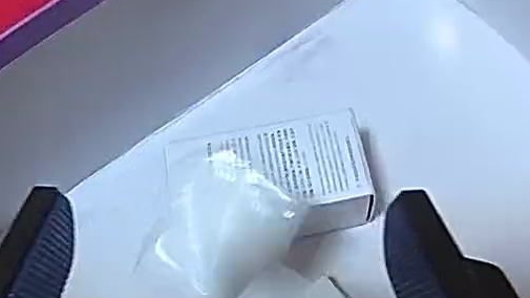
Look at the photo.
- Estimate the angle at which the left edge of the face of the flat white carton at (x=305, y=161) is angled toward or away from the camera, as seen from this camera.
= away by 3°
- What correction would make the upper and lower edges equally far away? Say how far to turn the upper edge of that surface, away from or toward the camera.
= turn it toward the camera by 22°
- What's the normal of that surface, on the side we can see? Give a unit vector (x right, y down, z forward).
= (-0.11, -0.40, -0.91)
